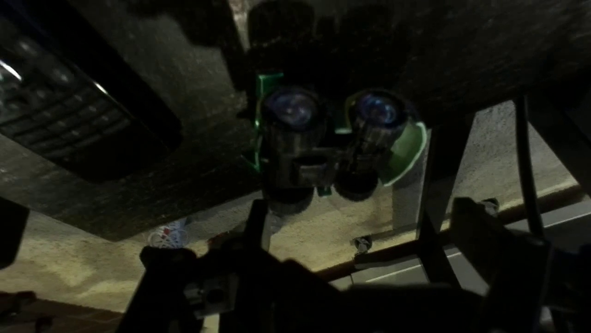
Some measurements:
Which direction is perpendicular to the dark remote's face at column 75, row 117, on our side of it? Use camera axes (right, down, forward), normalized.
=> x=0.24, y=0.79, z=-0.57
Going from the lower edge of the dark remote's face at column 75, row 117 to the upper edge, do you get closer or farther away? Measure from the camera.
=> closer
